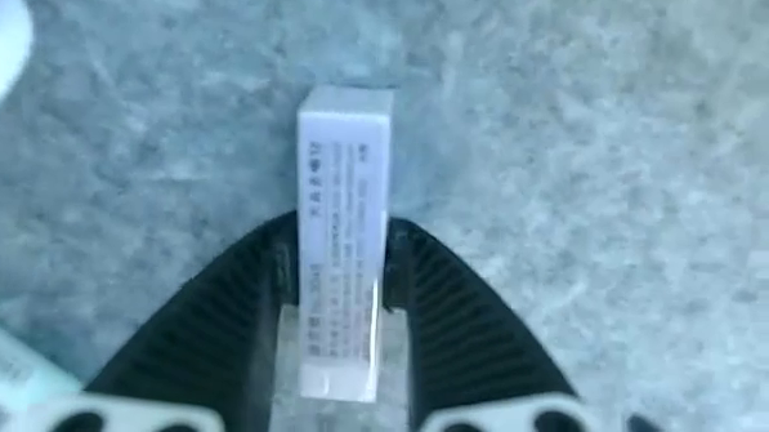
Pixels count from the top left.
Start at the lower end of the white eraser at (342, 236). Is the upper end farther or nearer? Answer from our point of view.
Nearer

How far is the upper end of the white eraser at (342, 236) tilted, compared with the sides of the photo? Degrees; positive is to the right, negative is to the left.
2

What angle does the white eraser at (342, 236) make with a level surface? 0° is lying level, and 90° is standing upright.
5 degrees

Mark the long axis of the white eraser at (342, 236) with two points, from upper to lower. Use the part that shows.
(346, 87) and (337, 401)

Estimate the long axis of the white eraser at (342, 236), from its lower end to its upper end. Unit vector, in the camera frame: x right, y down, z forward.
[0.05, -0.83, -0.55]

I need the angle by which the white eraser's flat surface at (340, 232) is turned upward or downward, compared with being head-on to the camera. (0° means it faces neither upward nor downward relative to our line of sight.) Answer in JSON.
{"direction": "down", "degrees": 35}

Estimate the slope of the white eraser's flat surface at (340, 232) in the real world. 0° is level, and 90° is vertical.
6 degrees

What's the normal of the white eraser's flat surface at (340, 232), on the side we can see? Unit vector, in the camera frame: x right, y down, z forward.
[-0.04, 0.55, -0.83]

